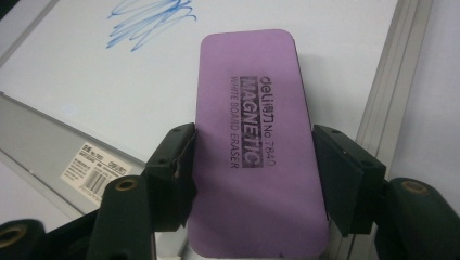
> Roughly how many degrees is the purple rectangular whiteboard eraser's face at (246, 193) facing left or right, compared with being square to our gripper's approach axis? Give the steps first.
Normal (right, down, forward): (-0.12, -0.30, -0.95)
Fingers: (-0.01, -0.31, 0.95)
Result: 9° left
